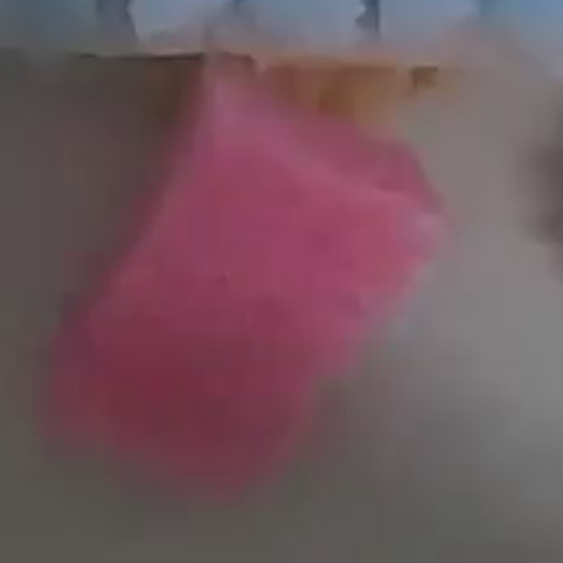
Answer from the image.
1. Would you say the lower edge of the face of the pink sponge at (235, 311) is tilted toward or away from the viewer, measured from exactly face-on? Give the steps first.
Normal (right, down, forward): x=0.03, y=0.52, z=-0.86
Result: Away
